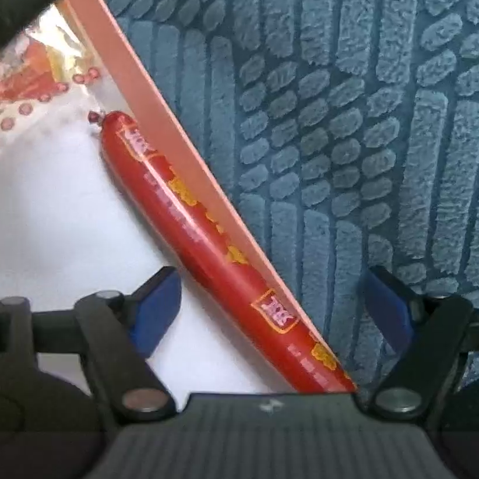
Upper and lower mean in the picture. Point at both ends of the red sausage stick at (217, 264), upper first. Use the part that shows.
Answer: (102, 118) and (343, 400)
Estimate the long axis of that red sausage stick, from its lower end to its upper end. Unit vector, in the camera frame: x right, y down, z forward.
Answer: [-0.65, -0.76, 0.00]
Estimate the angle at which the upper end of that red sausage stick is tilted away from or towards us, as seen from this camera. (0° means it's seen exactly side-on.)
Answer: towards by 1 deg
